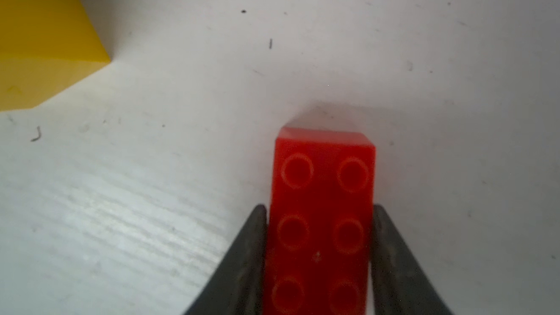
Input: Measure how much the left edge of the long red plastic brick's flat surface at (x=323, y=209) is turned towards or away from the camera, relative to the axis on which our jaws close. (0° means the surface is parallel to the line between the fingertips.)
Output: 5 deg towards the camera.
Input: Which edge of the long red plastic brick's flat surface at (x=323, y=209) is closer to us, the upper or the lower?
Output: The upper edge.
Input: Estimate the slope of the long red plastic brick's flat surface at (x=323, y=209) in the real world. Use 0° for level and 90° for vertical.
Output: 1 deg.
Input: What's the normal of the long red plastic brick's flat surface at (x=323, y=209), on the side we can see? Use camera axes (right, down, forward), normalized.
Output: [-0.02, 0.24, -0.97]
